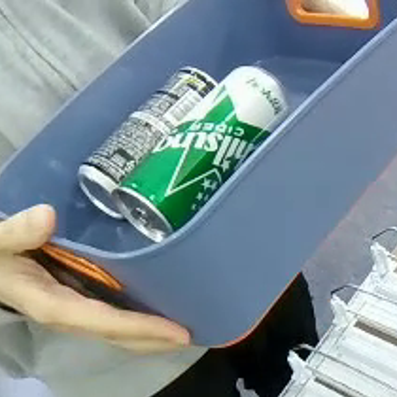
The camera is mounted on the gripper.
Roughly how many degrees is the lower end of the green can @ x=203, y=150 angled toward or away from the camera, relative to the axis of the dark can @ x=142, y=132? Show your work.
Ends: lower x=132, y=224; upper x=276, y=79
Axis, upper to lower (right, down, forward): x=-0.64, y=0.69, z=-0.35
Other ends: lower x=82, y=195; upper x=204, y=70
Other axis, upper to lower: x=-0.62, y=0.71, z=-0.34
Result: 0°
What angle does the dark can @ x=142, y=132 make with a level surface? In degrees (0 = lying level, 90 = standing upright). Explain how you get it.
Ends: upper x=204, y=70; lower x=82, y=195
Axis, lower to upper (right, down, forward): x=0.62, y=-0.71, z=0.34
Up: x=-0.37, y=-0.67, z=-0.64
Result: 2°
